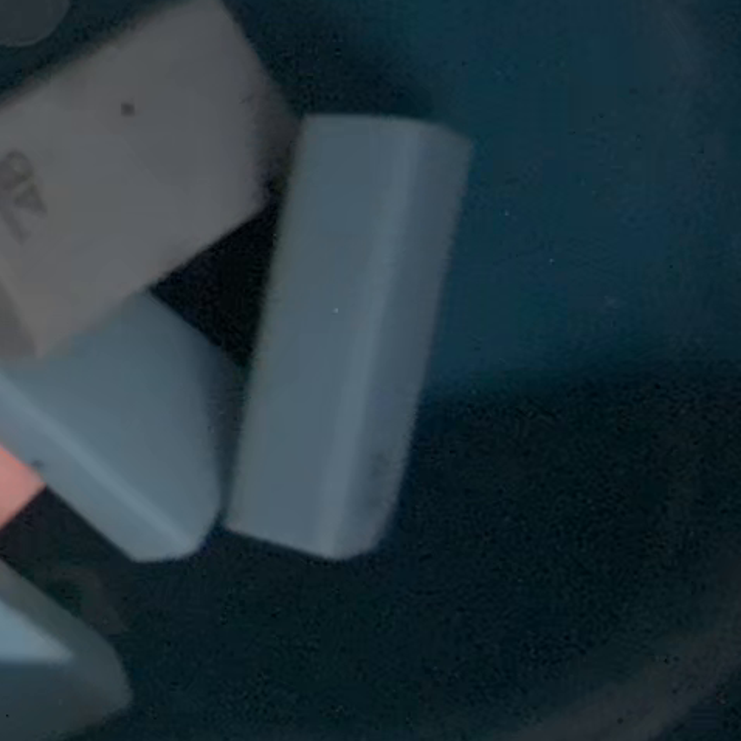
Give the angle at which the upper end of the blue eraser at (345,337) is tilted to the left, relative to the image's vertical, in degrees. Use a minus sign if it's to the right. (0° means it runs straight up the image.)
-11
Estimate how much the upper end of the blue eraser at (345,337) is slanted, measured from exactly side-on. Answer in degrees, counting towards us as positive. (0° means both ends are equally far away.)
4
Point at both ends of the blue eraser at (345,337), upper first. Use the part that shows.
(389,117) and (302,552)
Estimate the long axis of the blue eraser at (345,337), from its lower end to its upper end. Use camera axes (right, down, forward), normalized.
[0.17, -0.98, -0.08]
